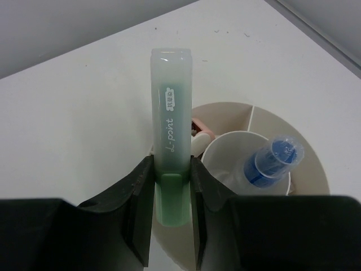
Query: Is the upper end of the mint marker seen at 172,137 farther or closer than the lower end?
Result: Closer.
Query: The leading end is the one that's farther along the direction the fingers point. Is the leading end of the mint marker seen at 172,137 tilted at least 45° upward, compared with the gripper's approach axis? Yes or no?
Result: Yes.
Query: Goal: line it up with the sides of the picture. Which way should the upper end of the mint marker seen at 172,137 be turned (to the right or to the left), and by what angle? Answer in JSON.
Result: {"turn": "left", "degrees": 1}
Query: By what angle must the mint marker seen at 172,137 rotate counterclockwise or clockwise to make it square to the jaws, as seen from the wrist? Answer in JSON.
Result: {"turn": "CCW", "degrees": 2}
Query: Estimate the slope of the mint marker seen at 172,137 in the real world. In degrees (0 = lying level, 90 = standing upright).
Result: 44°.
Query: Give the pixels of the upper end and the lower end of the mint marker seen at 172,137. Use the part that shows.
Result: 173,48 and 171,226
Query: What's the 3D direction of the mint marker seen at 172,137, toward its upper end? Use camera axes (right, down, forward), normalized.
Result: [0.02, -0.95, -0.30]
